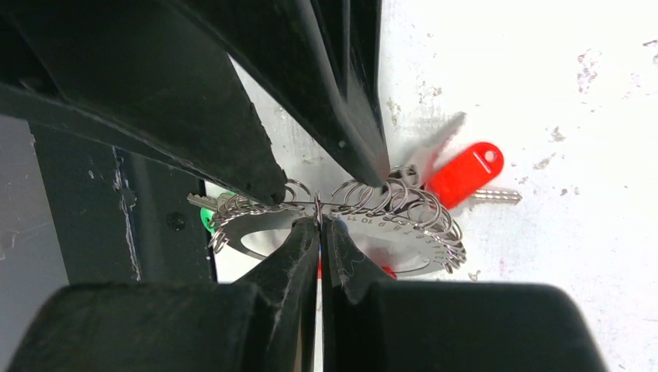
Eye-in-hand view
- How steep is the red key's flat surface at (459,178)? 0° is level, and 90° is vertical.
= 5°.
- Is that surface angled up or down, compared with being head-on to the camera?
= Down.
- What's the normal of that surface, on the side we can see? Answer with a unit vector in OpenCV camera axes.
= [-0.17, 0.17, -0.97]
